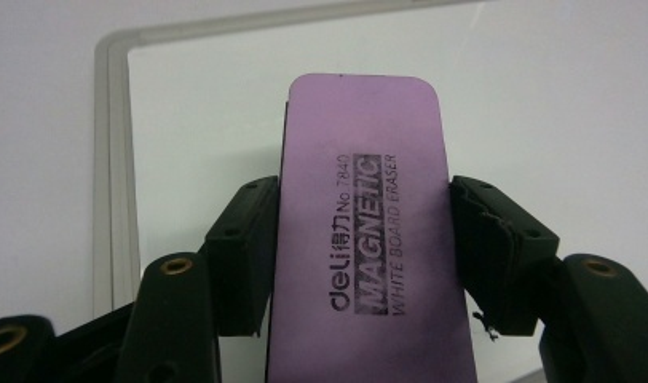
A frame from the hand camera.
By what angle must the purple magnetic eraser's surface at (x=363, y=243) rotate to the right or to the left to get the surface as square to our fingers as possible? Turn it 3° to the left.
